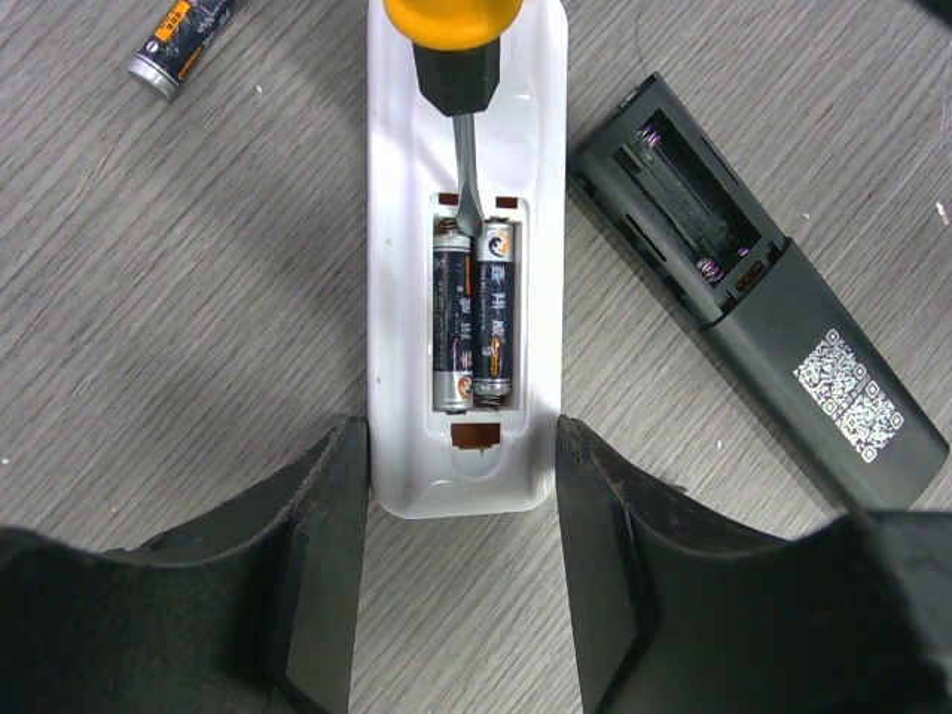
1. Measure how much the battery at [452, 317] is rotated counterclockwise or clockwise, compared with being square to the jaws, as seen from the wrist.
counterclockwise by 2°
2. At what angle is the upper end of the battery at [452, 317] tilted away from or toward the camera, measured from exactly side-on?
toward the camera by 3°
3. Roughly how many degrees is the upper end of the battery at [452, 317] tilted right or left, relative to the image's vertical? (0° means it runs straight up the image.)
left by 1°
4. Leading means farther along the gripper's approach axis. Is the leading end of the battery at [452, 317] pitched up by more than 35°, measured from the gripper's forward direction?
yes
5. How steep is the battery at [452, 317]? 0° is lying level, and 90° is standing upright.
2°
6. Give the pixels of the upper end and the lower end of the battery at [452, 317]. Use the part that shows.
[450, 220] and [455, 412]
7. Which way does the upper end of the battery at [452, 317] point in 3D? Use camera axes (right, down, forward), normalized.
x=-0.02, y=-0.99, z=-0.11
